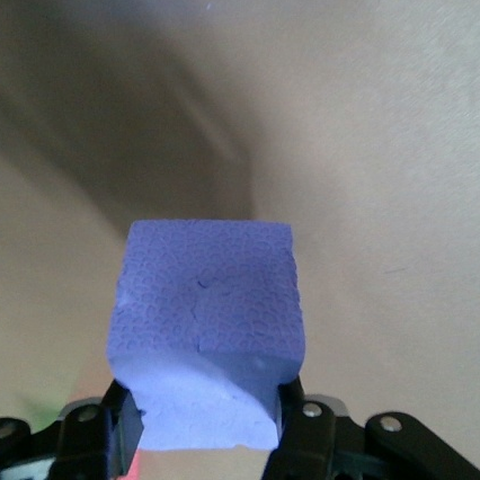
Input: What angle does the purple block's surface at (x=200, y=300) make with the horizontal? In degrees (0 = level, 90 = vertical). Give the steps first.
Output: Normal (right, down, forward): x=0.00, y=-0.72, z=-0.70
Up: x=-0.16, y=0.51, z=-0.85
Result: 77°
